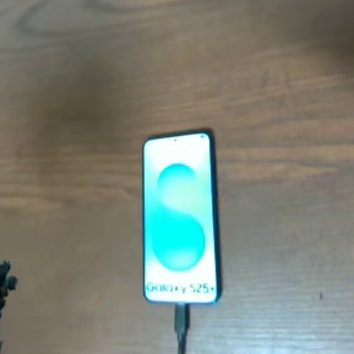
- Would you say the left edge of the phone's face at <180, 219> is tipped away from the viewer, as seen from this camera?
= yep
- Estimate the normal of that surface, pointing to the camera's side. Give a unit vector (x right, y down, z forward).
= [-0.39, -0.12, -0.91]
